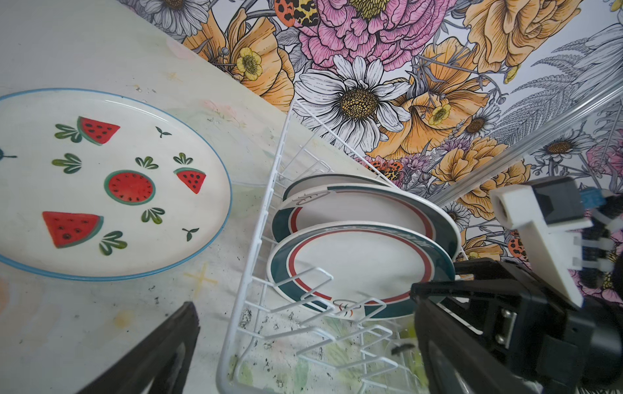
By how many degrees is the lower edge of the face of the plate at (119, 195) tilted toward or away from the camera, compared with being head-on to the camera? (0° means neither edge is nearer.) Toward by 35 degrees
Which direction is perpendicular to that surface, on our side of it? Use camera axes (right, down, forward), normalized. x=0.61, y=-0.56, z=-0.55
